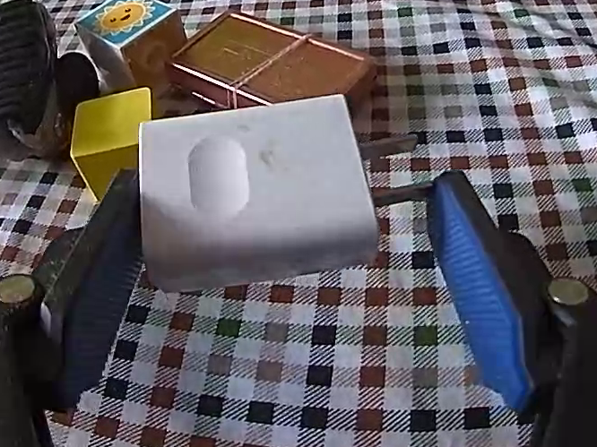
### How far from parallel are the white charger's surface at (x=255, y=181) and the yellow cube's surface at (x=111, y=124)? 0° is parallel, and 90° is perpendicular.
11 degrees

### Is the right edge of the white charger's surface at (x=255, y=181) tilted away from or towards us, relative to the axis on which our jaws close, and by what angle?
2 degrees towards

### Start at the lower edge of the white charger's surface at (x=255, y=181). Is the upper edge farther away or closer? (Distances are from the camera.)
farther away

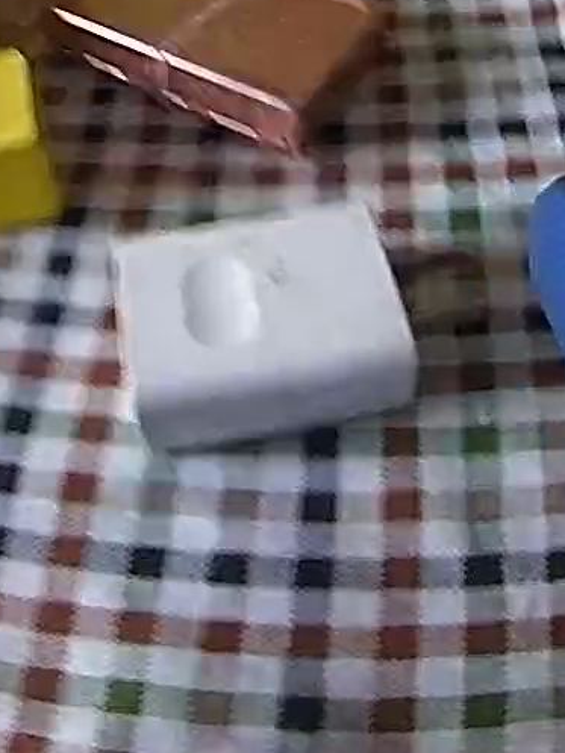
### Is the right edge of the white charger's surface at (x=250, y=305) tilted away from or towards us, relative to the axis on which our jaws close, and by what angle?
5 degrees towards

